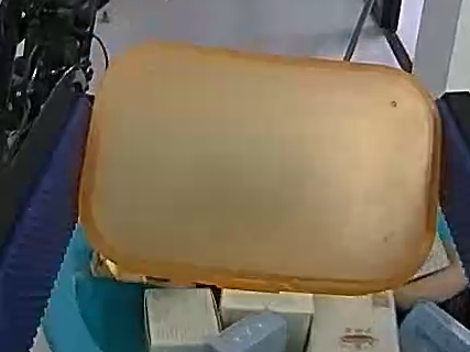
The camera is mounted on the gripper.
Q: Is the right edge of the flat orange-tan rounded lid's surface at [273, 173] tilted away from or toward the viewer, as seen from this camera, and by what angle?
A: away from the viewer by 5 degrees
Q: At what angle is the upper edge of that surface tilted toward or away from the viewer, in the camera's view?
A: away from the viewer by 7 degrees
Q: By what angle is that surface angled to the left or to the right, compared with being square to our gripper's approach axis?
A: to the right by 4 degrees
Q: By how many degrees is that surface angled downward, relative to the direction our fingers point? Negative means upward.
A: -43
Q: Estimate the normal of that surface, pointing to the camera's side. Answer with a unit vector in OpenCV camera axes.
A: x=0.03, y=-0.12, z=-0.99
